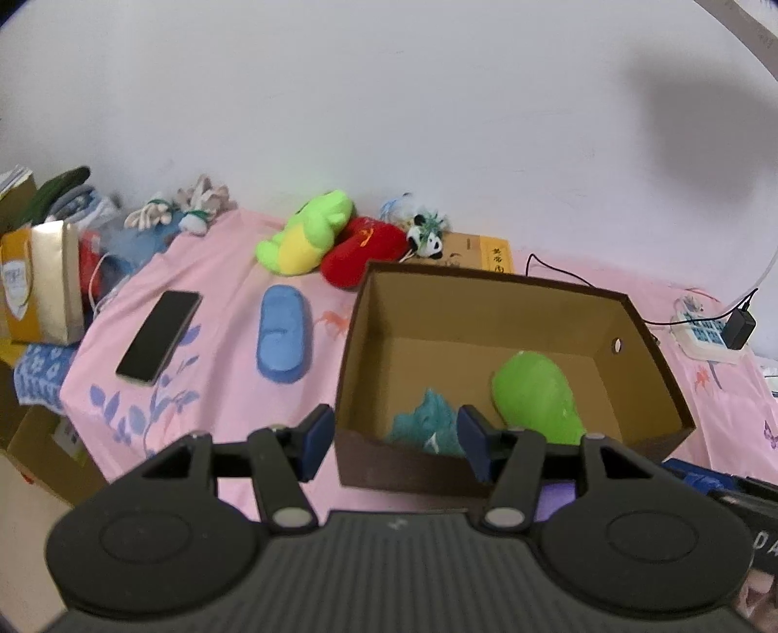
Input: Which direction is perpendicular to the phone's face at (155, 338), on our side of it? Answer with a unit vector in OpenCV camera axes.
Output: (0.06, -0.68, -0.73)
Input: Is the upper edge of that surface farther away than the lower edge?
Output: yep
